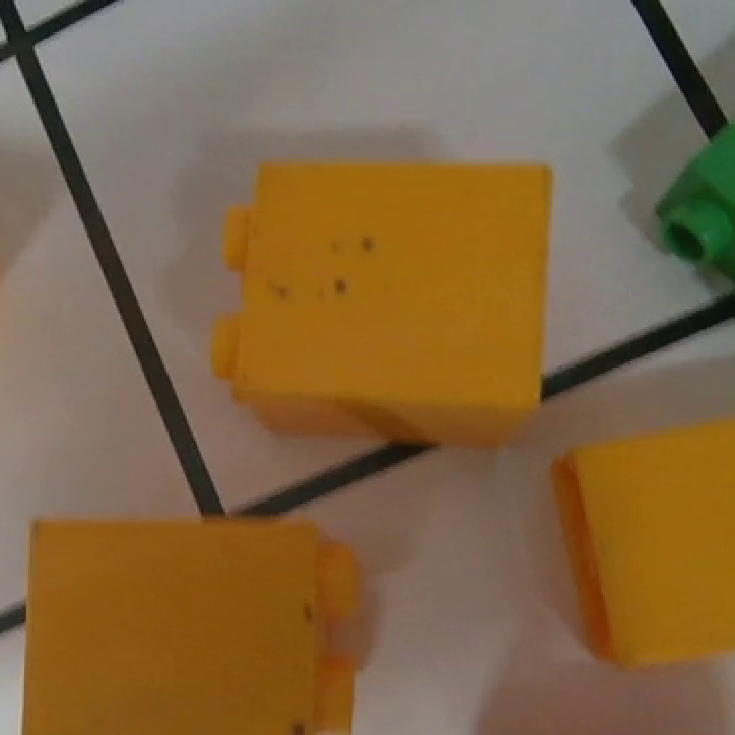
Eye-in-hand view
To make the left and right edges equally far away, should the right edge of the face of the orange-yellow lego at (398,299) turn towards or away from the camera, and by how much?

0 degrees

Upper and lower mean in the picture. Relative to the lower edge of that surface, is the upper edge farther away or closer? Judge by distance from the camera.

Farther away

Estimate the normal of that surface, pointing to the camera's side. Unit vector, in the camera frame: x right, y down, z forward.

(-0.03, -0.24, -0.97)

